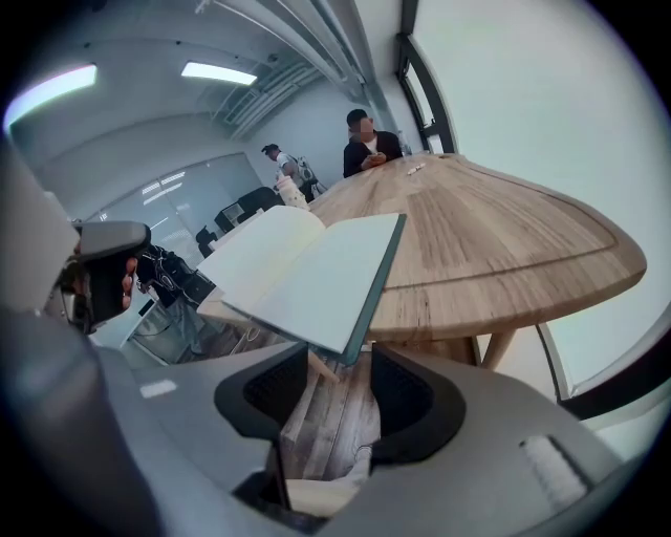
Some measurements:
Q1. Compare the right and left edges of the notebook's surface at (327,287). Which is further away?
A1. left

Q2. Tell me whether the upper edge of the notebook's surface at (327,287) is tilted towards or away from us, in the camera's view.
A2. away

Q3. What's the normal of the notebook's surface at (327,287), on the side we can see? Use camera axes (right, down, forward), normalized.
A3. [-0.40, -0.74, -0.55]

